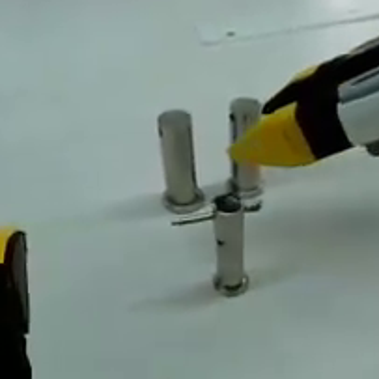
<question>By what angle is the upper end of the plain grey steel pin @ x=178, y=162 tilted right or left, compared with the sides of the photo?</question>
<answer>5 degrees left</answer>
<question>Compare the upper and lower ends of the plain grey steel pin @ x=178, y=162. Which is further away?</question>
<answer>lower</answer>
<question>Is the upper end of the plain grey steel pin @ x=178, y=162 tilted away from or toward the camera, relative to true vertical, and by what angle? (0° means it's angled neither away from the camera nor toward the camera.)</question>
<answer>1 degree away</answer>
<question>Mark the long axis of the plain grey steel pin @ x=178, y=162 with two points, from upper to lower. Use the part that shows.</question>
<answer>x=174, y=110 and x=183, y=213</answer>
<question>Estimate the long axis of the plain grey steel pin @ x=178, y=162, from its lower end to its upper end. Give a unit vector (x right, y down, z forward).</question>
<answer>[-0.06, -0.74, -0.67]</answer>
